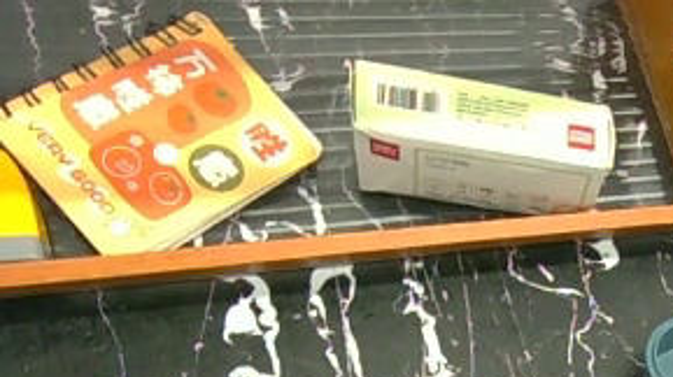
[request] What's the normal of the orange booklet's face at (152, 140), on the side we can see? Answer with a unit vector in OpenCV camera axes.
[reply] x=0.05, y=-0.51, z=-0.86
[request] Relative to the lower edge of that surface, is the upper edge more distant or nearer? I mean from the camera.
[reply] More distant.
